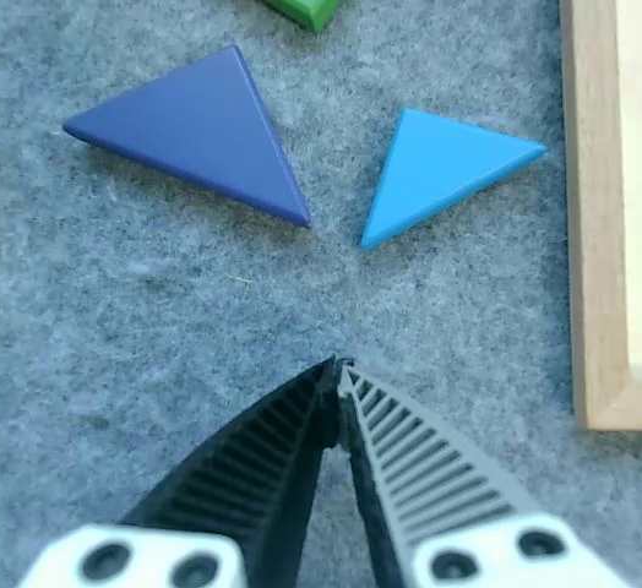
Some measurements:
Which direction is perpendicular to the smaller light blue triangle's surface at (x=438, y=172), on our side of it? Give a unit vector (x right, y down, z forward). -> [-0.13, -0.04, -0.99]
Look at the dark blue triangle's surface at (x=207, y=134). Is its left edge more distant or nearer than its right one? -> more distant
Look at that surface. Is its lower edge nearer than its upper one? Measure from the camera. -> yes
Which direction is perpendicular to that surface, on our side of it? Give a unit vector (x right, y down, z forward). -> [-0.12, -0.10, -0.99]
